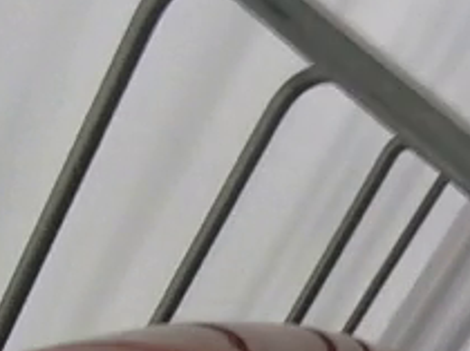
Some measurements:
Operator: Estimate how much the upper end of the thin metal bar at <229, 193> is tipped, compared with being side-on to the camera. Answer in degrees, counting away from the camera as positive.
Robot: -16
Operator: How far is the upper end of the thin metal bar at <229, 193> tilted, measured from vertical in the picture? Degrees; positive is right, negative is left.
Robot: 29
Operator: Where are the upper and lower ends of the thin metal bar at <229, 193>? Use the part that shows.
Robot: <303, 62> and <157, 325>
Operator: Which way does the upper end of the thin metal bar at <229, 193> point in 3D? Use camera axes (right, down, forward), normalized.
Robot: (0.48, -0.84, -0.25)
